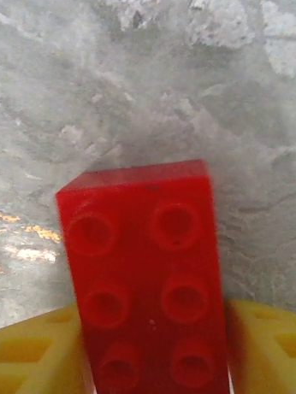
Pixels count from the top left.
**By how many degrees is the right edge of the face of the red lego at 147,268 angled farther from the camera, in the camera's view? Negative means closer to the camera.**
-3

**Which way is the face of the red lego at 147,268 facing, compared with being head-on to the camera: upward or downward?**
Down

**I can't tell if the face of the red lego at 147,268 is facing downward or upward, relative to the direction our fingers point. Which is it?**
Up

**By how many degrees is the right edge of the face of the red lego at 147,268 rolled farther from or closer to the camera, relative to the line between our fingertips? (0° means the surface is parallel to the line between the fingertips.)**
1° closer

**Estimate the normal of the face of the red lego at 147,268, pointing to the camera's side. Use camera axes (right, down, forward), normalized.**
x=-0.05, y=0.27, z=-0.96

